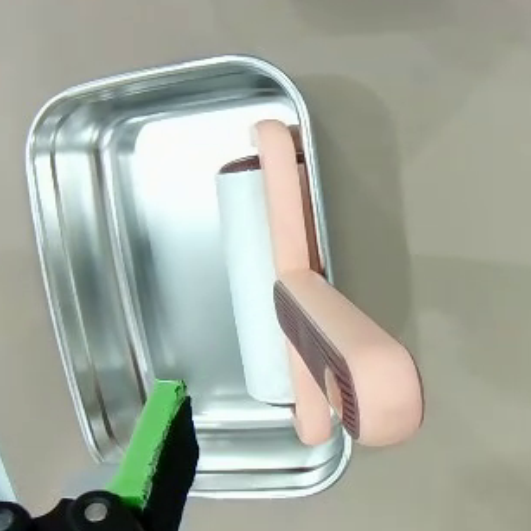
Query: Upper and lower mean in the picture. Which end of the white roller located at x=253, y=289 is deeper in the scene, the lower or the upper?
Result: Lower
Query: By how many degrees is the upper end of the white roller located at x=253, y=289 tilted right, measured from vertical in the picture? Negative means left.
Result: -9
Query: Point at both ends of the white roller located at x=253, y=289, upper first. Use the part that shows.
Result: x=236, y=171 and x=272, y=406
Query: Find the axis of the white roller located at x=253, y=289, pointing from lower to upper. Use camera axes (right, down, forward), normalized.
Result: (-0.14, -0.98, -0.17)
